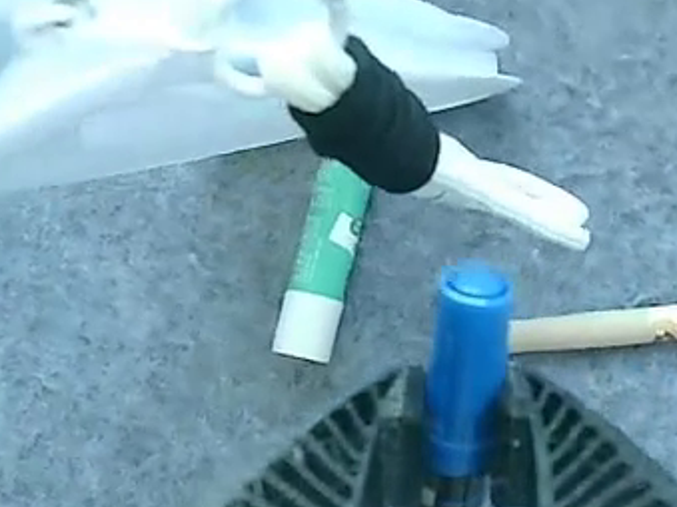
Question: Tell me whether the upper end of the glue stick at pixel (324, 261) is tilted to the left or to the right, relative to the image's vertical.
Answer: To the right

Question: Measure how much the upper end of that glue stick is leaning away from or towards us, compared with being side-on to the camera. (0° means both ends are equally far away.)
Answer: Away from us by 7°

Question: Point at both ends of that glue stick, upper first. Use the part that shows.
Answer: (350, 166) and (296, 359)

